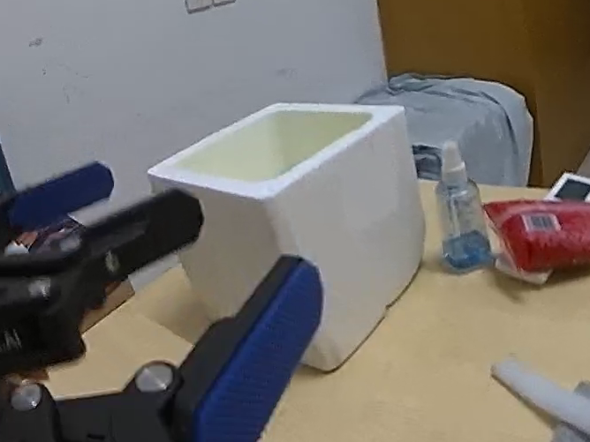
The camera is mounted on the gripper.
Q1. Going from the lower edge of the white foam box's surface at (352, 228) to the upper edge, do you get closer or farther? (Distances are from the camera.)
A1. Closer.

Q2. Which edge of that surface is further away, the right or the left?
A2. Right.

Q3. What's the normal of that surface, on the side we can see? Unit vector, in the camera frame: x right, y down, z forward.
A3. (0.70, 0.14, -0.70)

